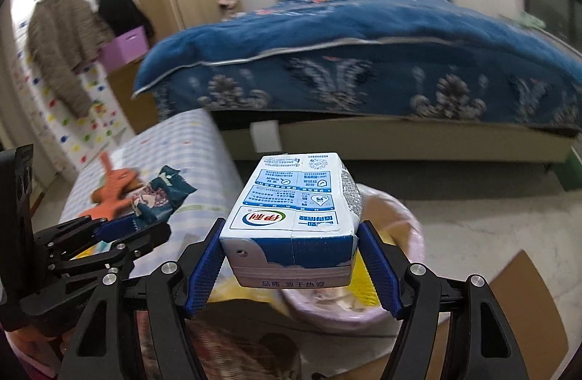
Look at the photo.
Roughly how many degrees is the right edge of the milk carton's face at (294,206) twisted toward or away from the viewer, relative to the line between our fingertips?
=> toward by 2 deg
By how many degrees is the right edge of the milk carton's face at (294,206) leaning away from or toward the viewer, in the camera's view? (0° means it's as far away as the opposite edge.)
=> toward by 3 deg
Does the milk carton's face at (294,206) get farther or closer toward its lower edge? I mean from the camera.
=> closer
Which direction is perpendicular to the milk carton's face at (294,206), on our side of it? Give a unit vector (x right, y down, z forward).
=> x=-0.03, y=-0.87, z=-0.49
